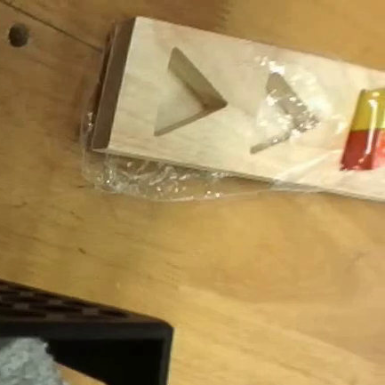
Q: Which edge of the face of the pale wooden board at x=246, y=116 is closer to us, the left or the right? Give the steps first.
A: Normal (right, down, forward): (0.63, 0.06, -0.78)
Result: the left edge
